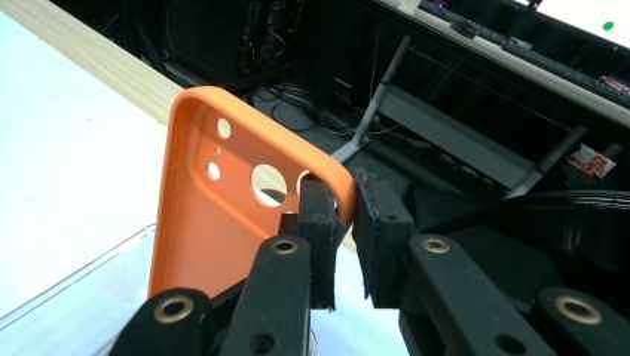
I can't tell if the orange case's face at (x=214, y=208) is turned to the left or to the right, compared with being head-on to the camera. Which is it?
left
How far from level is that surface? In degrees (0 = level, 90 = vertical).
80°
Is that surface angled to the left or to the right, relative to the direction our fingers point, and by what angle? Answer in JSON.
{"direction": "left", "degrees": 24}
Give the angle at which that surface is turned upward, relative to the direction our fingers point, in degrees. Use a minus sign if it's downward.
-2
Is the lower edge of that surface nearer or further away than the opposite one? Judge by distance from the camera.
further away
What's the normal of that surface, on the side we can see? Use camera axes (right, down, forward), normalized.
[-0.40, 0.30, -0.87]
